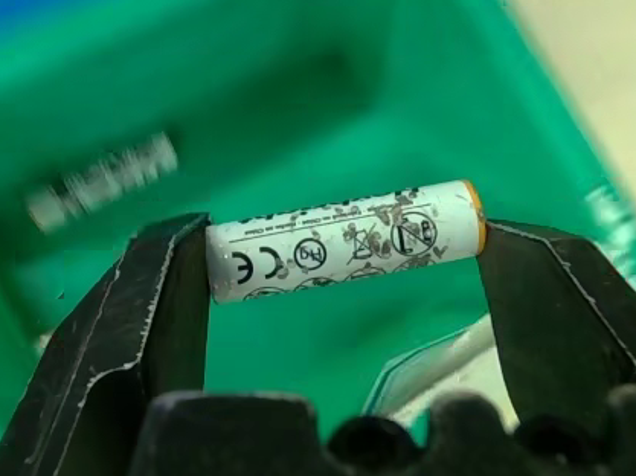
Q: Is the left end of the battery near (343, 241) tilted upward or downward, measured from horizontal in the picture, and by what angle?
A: Downward by 12°.
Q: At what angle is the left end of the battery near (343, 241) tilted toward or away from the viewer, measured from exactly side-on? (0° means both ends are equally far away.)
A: Toward the viewer by 7°.
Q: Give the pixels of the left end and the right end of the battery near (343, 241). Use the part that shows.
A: (207, 270) and (482, 212)
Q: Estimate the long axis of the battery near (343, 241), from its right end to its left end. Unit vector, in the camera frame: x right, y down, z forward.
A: (-0.98, 0.21, -0.07)
